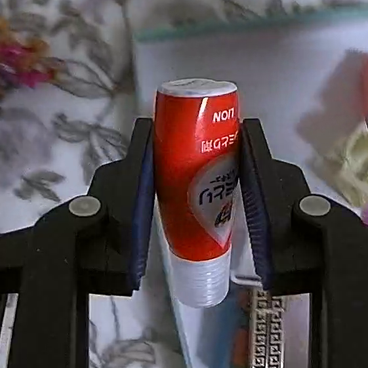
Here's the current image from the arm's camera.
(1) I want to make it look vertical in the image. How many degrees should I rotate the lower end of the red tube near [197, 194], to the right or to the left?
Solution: 0 degrees
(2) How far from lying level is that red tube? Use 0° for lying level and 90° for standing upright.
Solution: 39 degrees
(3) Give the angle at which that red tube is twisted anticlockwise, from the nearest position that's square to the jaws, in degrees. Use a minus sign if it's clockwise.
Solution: 1
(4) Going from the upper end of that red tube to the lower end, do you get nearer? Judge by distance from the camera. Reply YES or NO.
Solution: NO
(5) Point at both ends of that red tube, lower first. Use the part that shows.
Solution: [197, 309] and [198, 78]
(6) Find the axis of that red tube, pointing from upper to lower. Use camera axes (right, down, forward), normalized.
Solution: (0.01, 0.84, 0.54)
